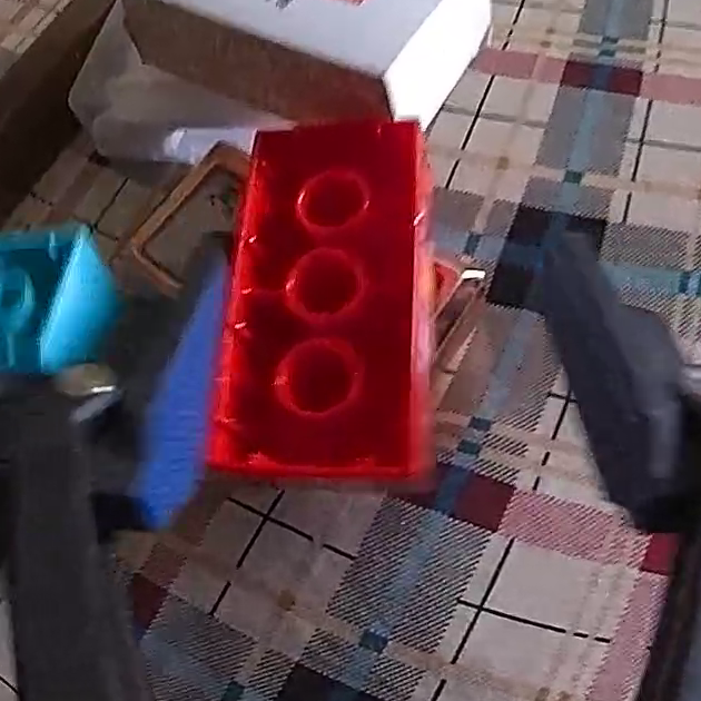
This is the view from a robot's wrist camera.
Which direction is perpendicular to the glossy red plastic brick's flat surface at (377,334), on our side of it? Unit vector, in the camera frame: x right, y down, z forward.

[-0.24, -0.26, -0.94]

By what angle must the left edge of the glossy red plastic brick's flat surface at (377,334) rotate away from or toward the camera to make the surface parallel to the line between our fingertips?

turn it toward the camera by 11 deg

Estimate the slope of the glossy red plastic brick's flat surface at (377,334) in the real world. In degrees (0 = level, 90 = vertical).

6 deg

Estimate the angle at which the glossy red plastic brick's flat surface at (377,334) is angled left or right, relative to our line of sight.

left by 12 deg

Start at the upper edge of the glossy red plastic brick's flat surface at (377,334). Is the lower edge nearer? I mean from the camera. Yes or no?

yes

